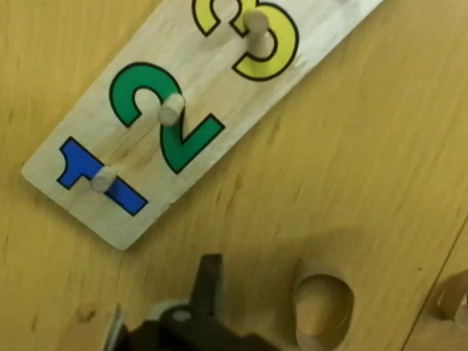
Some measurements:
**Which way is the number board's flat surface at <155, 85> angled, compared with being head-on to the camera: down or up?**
Down

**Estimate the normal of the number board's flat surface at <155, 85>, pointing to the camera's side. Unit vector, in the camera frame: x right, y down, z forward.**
(-0.06, 0.32, -0.95)

